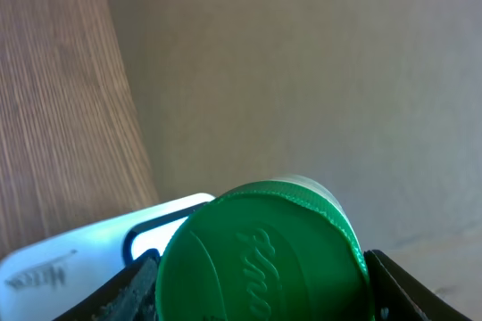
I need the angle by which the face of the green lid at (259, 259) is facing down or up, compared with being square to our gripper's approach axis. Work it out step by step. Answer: Normal (right, down, forward): (-0.18, 0.00, -0.98)
Fingers: (0.10, -0.42, 0.90)
Result: up by 24 degrees
